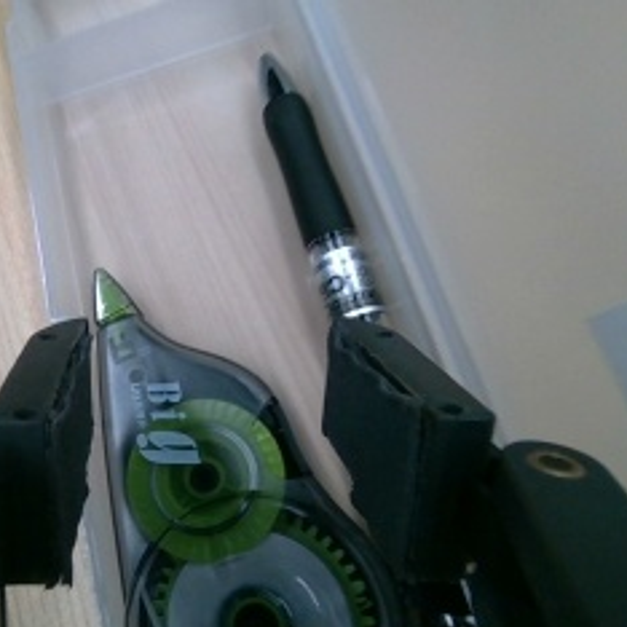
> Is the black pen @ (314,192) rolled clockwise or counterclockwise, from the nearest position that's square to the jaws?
counterclockwise
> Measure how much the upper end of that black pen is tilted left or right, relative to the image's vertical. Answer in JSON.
{"direction": "left", "degrees": 20}
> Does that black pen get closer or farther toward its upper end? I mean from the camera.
farther
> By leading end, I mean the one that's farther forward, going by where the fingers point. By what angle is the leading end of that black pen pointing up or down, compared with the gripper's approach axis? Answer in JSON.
{"direction": "up", "degrees": 52}
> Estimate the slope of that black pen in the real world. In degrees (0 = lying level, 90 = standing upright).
0 degrees
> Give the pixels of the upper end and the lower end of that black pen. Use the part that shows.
(264,54) and (362,324)
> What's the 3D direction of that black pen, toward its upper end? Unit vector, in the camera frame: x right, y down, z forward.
[-0.29, -0.91, 0.28]
